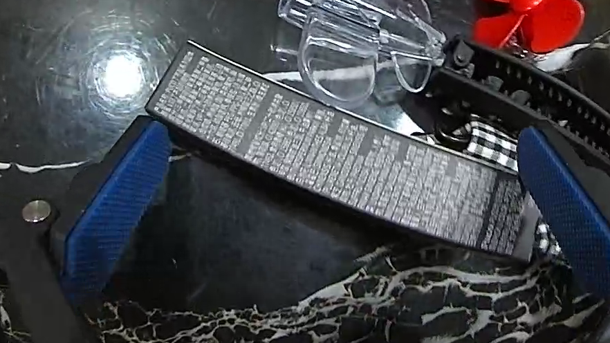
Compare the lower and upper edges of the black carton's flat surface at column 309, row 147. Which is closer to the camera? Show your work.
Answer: Normal (right, down, forward): [-0.04, -0.11, -0.99]
Result: Lower
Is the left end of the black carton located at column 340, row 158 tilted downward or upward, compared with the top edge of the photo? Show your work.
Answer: Ends: left column 162, row 72; right column 526, row 223
Result: Up
